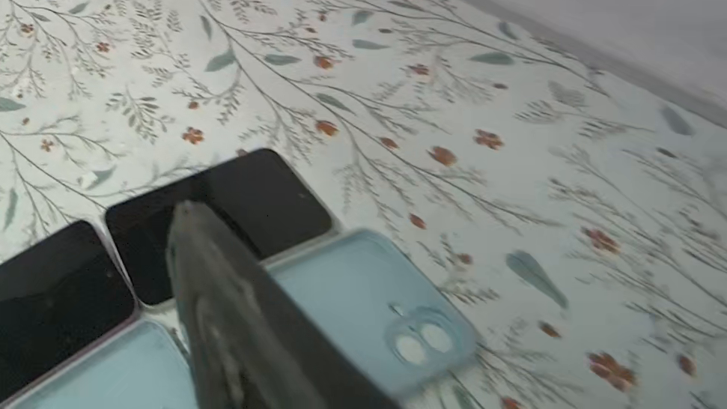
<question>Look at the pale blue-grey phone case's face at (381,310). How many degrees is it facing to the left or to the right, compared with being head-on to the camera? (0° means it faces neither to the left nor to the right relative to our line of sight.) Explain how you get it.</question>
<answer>Normal (right, down, forward): (0.22, -0.59, -0.78)
Result: 16° to the right</answer>
